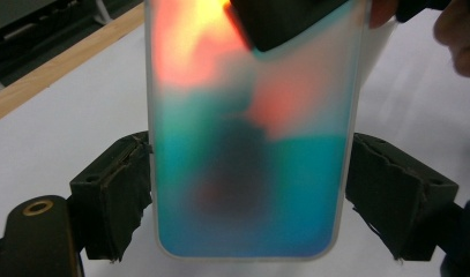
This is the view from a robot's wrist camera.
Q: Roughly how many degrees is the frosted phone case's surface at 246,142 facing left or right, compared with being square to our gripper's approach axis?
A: Left by 2°.
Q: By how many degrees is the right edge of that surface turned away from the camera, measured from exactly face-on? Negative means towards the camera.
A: 3
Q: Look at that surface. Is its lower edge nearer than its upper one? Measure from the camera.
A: No.
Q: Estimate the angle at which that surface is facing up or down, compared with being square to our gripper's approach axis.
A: Up by 2°.
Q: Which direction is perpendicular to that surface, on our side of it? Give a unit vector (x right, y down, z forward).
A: x=0.01, y=0.26, z=-0.97
